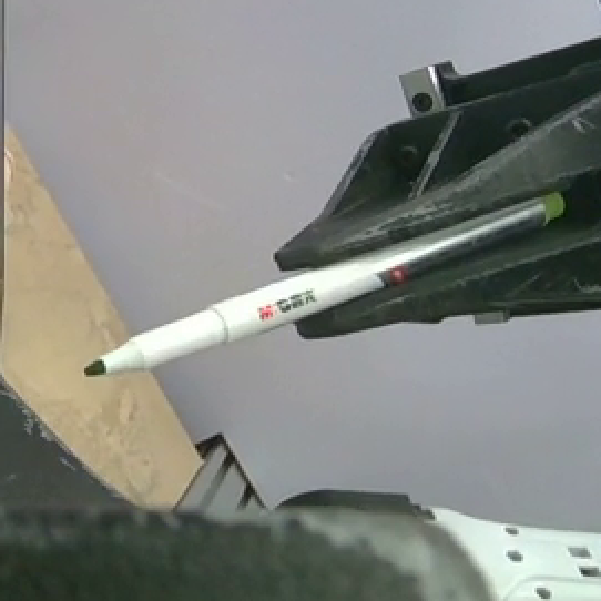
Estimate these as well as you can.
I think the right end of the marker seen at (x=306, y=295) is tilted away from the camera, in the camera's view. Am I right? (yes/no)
Yes
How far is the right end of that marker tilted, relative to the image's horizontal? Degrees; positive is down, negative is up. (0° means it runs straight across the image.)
-19
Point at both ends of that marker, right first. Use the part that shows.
(x=564, y=203) and (x=85, y=373)
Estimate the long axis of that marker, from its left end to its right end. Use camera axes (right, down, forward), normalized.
(0.84, -0.33, 0.44)
